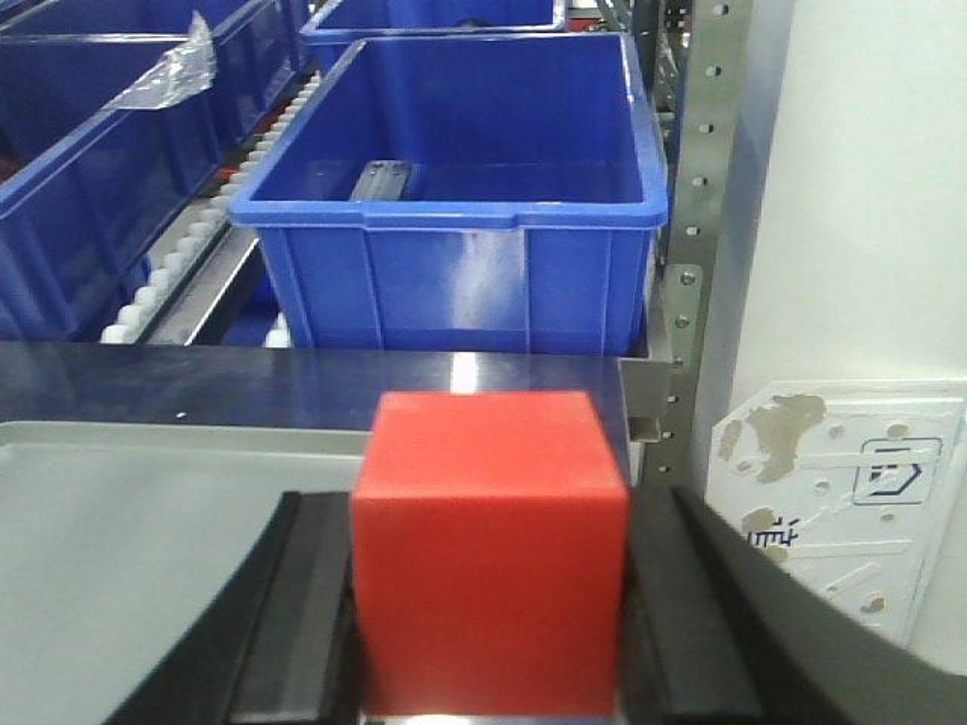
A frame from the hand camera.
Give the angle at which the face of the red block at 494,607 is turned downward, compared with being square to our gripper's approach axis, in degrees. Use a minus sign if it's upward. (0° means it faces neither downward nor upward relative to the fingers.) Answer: 3
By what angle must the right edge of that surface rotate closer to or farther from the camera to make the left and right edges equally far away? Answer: turn it closer to the camera by 7°
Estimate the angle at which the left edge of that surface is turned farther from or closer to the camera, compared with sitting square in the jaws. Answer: closer to the camera by 4°
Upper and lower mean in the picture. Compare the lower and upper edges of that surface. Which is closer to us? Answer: the upper edge
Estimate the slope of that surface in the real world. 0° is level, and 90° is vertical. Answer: 85°
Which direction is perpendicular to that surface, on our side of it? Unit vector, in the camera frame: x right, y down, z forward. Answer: x=0.07, y=0.45, z=-0.89
